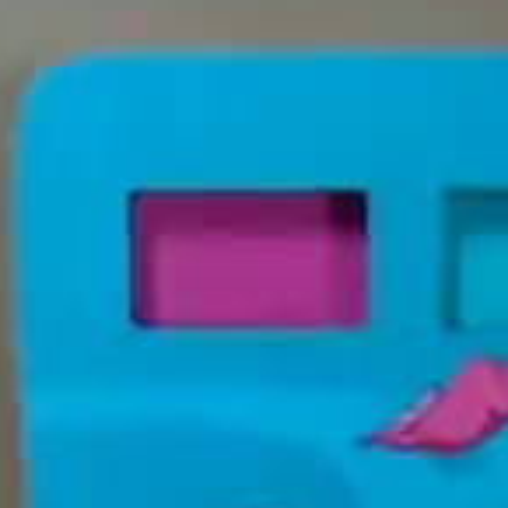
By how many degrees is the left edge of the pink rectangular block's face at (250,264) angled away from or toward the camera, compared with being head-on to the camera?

3 degrees away

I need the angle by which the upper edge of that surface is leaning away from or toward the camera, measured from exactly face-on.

1 degree away

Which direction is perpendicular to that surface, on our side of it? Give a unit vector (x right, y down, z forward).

(-0.05, -0.03, -1.00)

